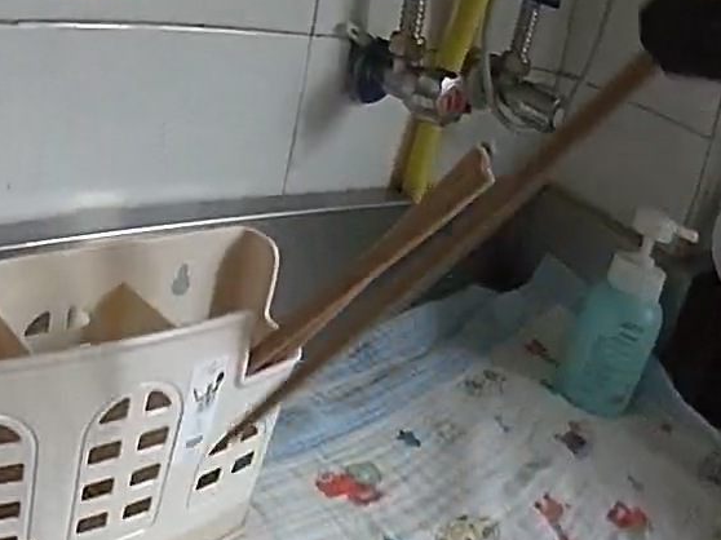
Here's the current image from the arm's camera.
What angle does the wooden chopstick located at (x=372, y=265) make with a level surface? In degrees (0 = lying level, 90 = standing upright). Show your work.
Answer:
Ends: right (x=492, y=157); left (x=249, y=372)
Axis, left to right (right, down, forward): x=0.69, y=-0.60, z=-0.41
Up: x=0.26, y=-0.89, z=-0.38
Result: 60 degrees
